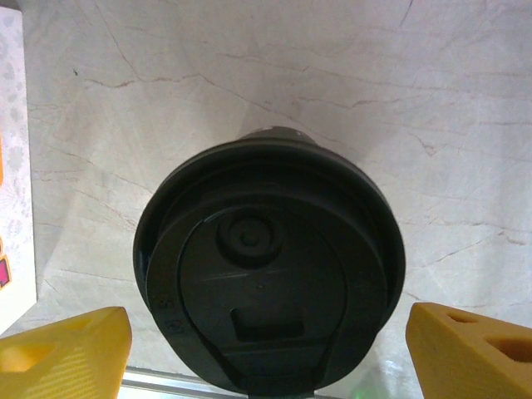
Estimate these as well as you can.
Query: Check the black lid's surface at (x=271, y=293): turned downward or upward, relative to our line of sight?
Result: down
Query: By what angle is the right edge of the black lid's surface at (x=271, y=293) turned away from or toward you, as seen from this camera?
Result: toward by 3°
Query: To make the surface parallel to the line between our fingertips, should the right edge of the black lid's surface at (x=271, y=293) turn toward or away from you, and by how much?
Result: turn it away from me by 3°
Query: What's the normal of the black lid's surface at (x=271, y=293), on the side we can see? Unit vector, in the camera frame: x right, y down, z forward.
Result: (-0.05, 0.38, -0.92)
